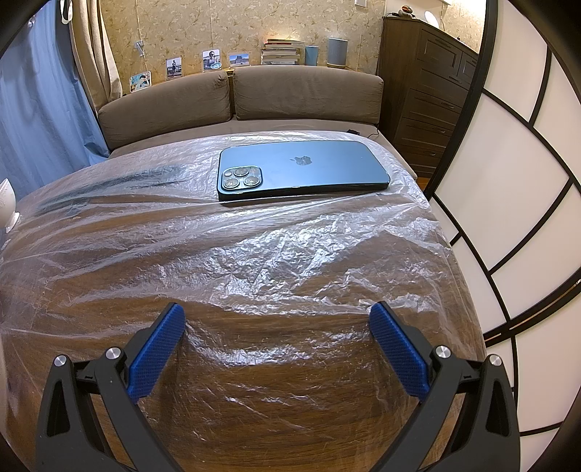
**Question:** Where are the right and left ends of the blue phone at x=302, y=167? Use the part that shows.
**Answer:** x=389, y=164 and x=216, y=178

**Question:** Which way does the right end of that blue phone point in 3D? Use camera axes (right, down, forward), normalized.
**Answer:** x=0.98, y=-0.14, z=0.16

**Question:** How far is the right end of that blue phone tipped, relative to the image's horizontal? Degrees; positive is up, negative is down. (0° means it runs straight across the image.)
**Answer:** 5

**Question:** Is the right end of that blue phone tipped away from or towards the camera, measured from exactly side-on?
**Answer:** away

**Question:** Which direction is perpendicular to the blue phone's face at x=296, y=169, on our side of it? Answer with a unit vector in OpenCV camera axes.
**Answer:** x=0.04, y=-0.59, z=-0.81

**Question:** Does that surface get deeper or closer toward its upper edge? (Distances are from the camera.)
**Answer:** deeper

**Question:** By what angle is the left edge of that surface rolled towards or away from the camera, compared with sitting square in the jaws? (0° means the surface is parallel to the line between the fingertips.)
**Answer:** 0 degrees

